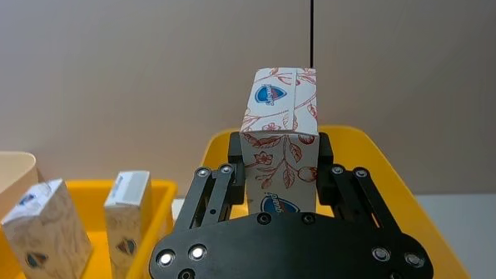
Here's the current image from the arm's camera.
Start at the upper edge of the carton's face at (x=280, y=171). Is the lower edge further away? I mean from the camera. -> yes
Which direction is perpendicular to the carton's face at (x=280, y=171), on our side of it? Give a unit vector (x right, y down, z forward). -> [-0.12, 0.71, -0.70]
